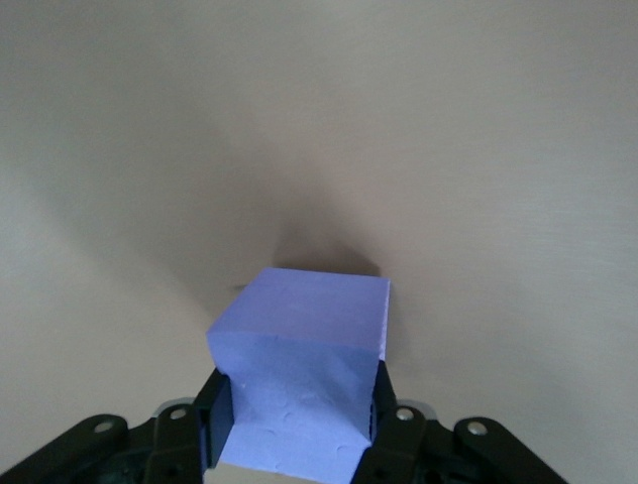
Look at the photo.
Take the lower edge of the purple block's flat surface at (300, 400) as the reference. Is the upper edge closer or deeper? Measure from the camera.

closer

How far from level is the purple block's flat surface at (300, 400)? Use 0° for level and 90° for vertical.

4°

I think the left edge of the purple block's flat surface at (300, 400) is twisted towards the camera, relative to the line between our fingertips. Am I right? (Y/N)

N

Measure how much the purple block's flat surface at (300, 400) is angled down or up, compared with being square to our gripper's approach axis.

14° down

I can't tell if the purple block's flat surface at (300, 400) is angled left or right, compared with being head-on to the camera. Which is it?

left

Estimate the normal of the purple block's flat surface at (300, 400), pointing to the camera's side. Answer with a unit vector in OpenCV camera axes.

x=-0.20, y=0.32, z=-0.93

